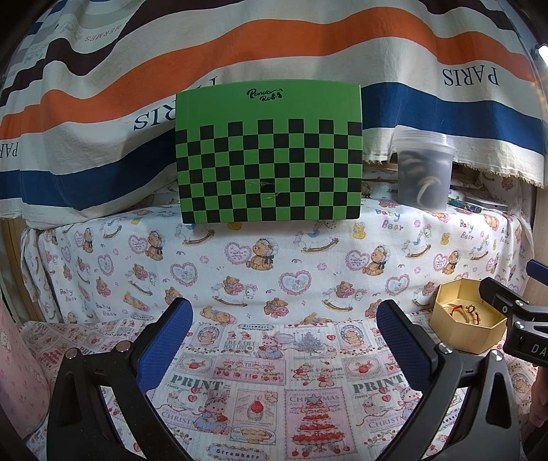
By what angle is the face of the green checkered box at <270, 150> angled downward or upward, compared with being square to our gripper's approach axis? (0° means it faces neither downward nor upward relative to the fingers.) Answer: 5 degrees downward
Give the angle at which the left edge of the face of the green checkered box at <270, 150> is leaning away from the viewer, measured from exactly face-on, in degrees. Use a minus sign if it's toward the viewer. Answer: 2
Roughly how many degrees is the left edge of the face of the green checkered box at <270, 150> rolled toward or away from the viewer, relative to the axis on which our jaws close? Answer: 0 degrees
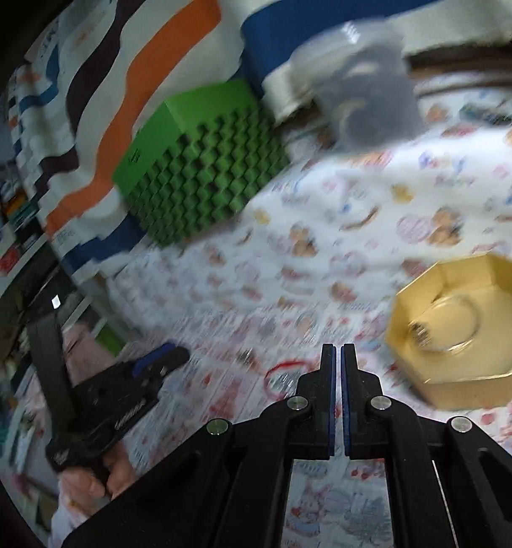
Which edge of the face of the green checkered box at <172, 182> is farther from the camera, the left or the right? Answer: The left edge
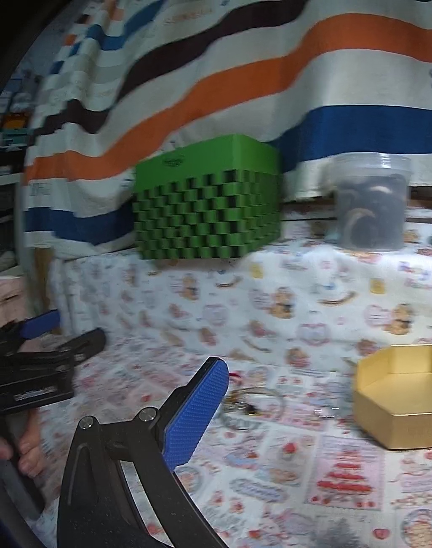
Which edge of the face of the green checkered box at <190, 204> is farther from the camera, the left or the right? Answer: The left edge
